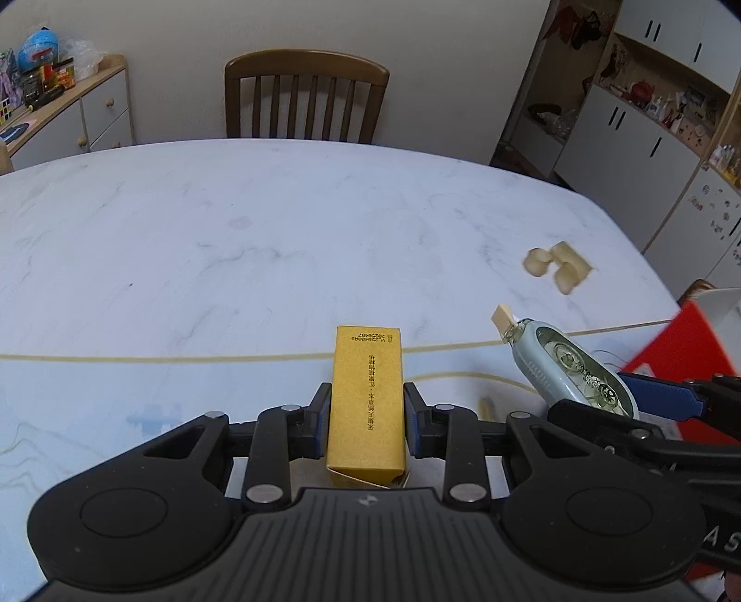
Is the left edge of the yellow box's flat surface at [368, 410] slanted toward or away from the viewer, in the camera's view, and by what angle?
1 degree away from the viewer
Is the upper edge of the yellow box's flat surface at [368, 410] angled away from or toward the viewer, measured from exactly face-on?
away from the viewer
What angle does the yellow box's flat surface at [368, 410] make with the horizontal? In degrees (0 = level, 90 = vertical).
12 degrees
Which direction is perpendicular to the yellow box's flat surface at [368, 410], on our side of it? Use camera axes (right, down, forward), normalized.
[-0.01, -0.68, -0.74]
